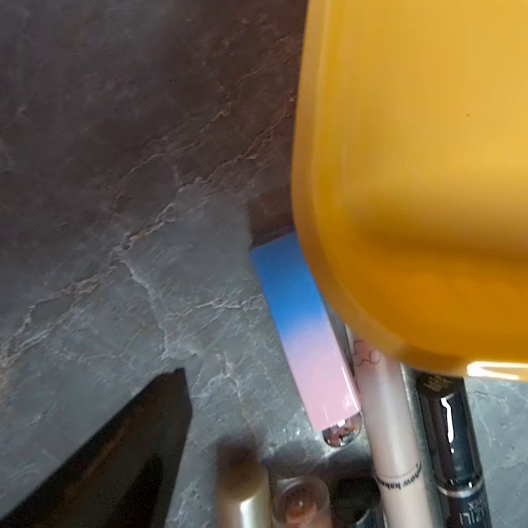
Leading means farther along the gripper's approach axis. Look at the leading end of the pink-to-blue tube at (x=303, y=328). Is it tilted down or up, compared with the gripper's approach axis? Up.
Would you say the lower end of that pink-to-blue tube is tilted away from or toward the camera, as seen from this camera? Away from the camera.
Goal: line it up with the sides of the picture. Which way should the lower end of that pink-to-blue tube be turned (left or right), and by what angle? Turn it 20° left.
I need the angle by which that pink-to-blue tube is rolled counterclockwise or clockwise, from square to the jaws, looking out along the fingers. 21° counterclockwise.
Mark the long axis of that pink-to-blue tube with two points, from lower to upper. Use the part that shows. (x=340, y=428) and (x=271, y=239)
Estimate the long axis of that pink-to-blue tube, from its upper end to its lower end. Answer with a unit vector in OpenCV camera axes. (0.38, 0.90, 0.21)
